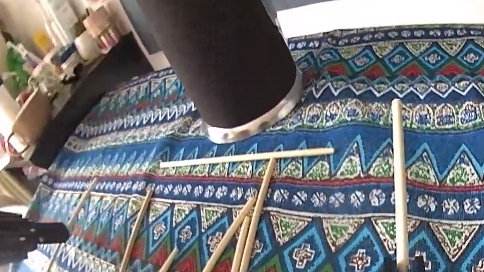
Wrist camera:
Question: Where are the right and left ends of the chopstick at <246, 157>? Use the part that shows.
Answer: <334, 151> and <159, 166>

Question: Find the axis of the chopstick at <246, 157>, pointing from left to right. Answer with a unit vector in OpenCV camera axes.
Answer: x=0.81, y=-0.09, z=-0.58

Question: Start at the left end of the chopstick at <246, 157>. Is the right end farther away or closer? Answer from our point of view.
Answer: Closer.

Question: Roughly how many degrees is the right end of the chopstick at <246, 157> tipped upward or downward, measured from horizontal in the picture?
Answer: 5 degrees upward.

